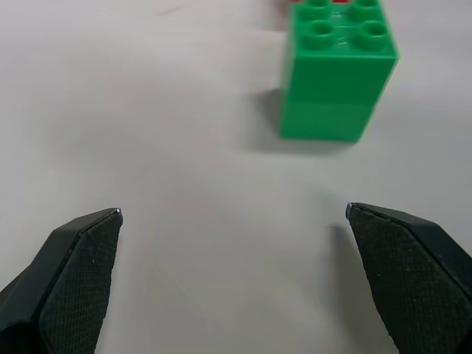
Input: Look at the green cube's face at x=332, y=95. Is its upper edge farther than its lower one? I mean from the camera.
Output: nope
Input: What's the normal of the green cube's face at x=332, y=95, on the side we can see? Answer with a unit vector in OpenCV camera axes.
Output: x=-0.05, y=0.74, z=-0.67
